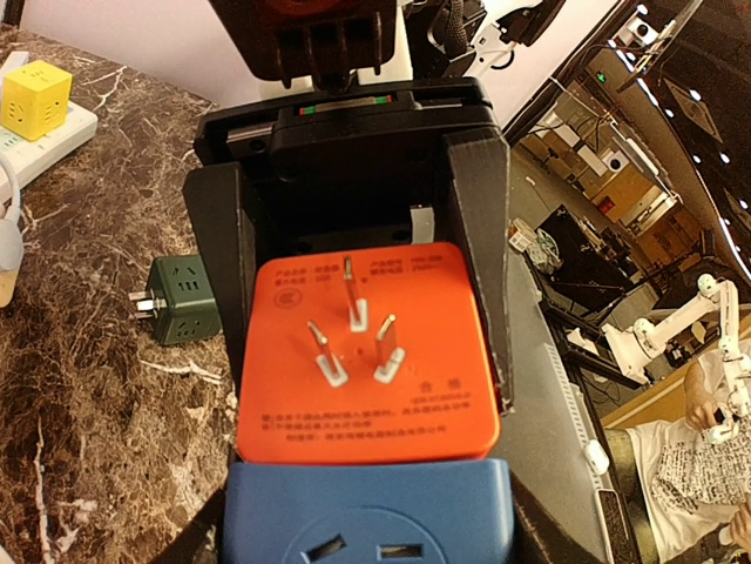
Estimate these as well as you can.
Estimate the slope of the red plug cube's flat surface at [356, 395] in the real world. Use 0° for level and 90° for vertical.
40°
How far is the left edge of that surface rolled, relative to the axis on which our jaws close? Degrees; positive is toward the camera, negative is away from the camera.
-5
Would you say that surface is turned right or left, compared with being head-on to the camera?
Left
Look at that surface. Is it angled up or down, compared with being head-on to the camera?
Up
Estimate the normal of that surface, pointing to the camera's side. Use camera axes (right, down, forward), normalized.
(-0.10, -0.60, -0.79)
